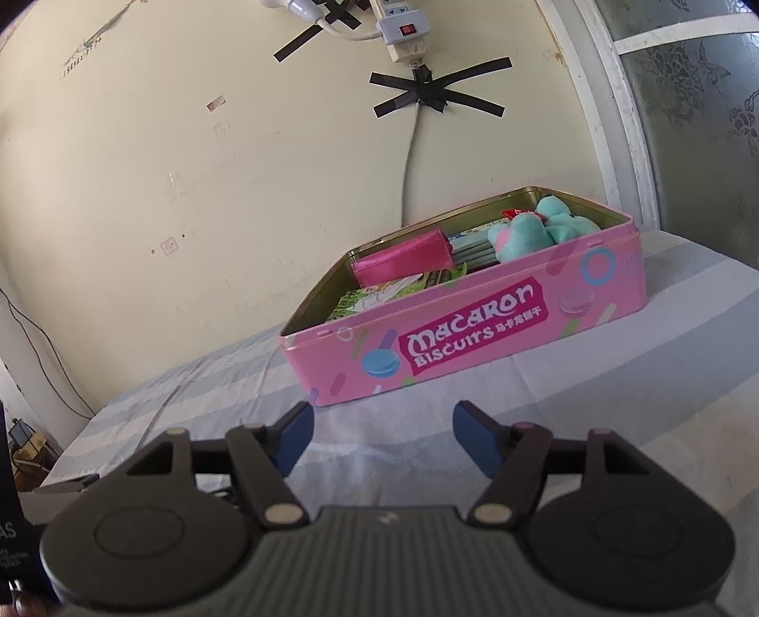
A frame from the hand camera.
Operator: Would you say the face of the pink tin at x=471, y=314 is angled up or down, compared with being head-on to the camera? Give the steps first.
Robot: Normal (right, down, forward): x=-0.11, y=0.42, z=-0.90
Result: down
